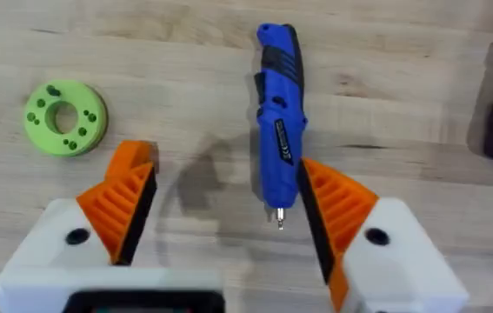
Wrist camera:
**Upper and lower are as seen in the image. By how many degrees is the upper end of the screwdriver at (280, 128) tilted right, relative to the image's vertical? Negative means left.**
1

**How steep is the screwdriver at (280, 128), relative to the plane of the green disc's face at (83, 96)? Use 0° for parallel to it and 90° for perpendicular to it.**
3 degrees

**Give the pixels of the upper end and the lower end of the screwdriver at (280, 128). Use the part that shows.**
(283, 22) and (278, 229)

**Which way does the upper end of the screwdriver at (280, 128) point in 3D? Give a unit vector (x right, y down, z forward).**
x=0.03, y=-1.00, z=0.06

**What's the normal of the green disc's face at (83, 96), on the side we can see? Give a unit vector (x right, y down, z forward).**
x=0.08, y=-0.01, z=-1.00

